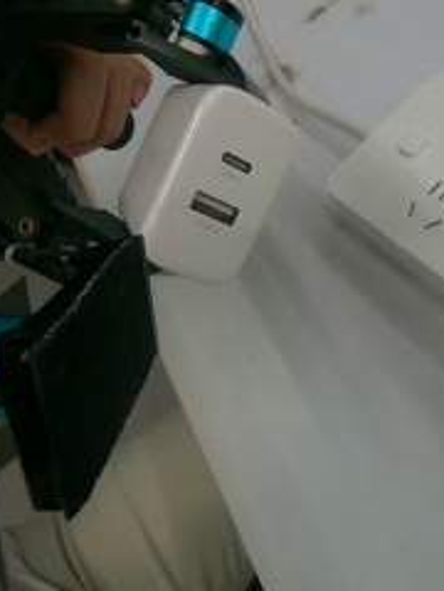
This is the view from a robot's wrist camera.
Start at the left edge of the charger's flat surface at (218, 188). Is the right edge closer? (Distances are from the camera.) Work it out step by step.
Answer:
Normal (right, down, forward): [0.16, 0.30, -0.94]
Result: No
